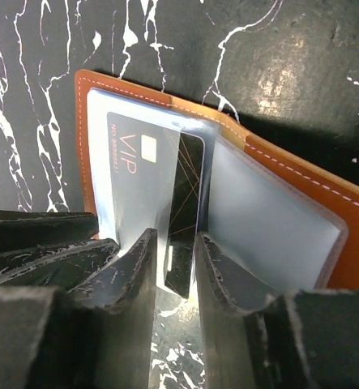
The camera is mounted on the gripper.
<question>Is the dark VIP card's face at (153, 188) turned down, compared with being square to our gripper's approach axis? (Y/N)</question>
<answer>N</answer>
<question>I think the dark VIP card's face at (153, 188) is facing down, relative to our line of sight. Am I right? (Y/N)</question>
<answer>Y</answer>
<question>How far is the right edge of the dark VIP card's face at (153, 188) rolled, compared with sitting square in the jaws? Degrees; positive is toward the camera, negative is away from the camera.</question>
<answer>38</answer>
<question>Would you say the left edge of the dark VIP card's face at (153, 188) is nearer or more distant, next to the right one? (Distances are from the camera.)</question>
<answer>More distant</answer>
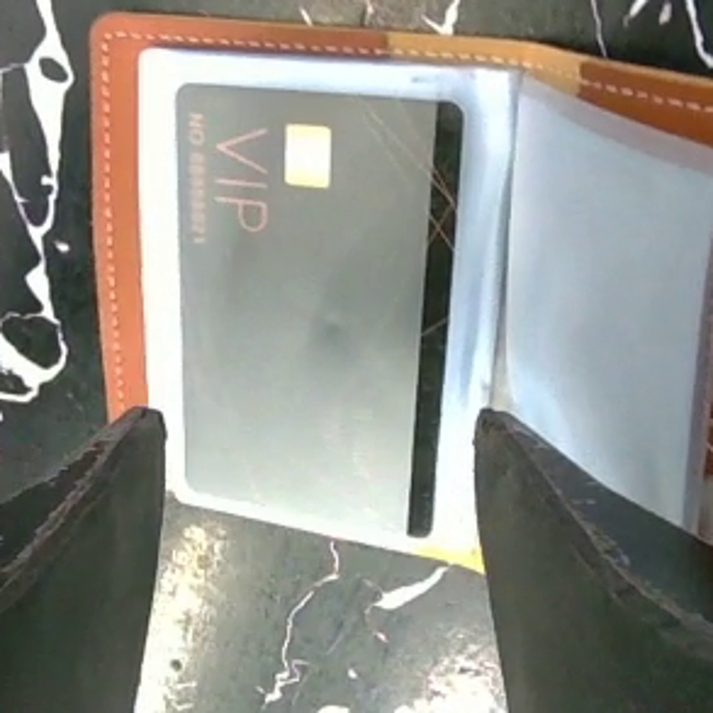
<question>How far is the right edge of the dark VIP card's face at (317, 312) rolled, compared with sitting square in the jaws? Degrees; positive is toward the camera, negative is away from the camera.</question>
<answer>18</answer>
